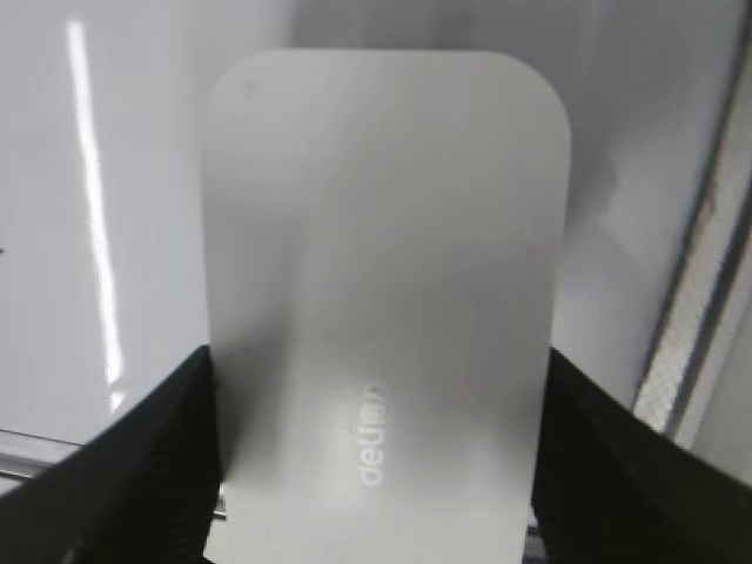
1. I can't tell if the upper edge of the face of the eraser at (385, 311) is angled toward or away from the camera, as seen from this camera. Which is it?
toward
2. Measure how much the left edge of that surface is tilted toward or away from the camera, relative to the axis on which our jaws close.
5° away
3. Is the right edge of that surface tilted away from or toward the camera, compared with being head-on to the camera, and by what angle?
3° toward
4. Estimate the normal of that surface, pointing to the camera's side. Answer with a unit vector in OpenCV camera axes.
x=-0.07, y=0.29, z=-0.95
